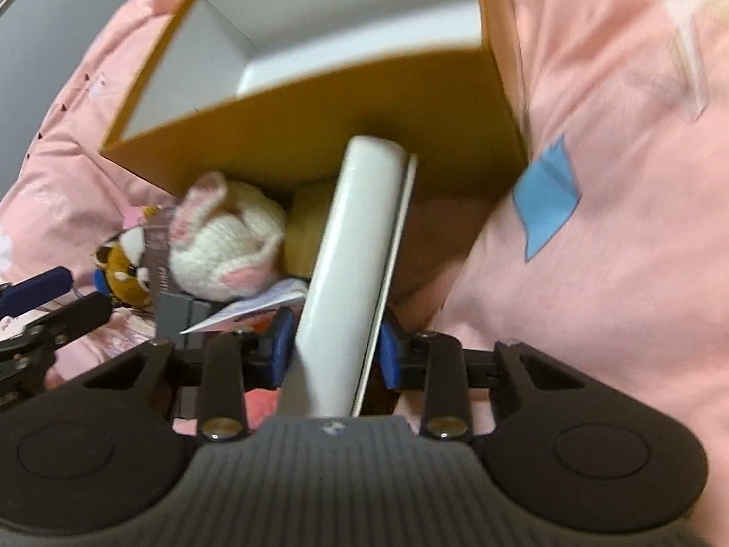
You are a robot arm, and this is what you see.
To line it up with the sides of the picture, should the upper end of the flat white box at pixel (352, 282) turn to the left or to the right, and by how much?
Turn it 15 degrees to the left
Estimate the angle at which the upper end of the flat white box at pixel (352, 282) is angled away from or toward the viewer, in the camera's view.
17 degrees away from the viewer
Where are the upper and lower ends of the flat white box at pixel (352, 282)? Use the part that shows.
(388, 140) and (314, 422)
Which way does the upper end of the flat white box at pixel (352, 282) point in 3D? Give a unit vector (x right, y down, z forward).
x=0.23, y=-0.93, z=0.28
